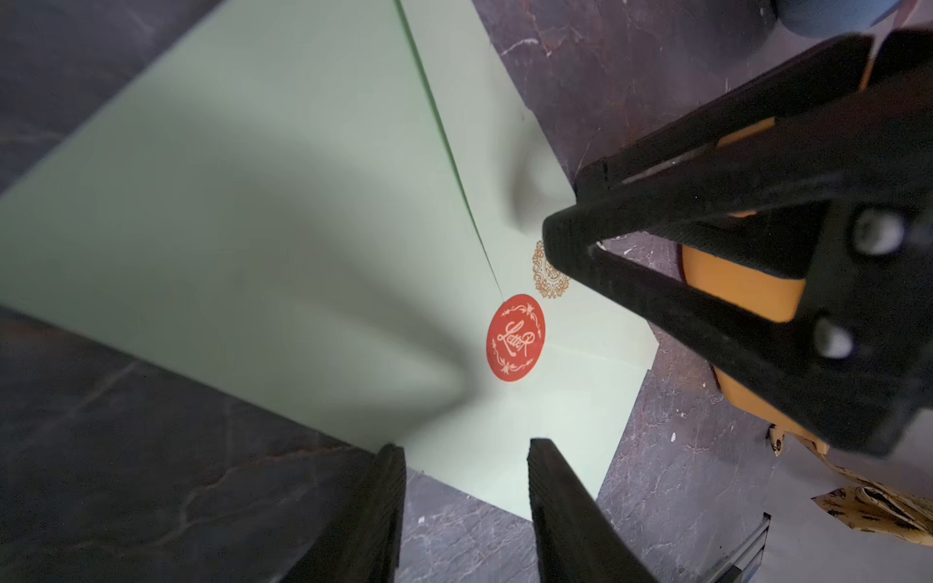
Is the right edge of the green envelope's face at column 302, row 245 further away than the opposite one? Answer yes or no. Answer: yes
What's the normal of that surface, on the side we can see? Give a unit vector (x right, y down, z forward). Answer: [0.59, 0.16, -0.79]
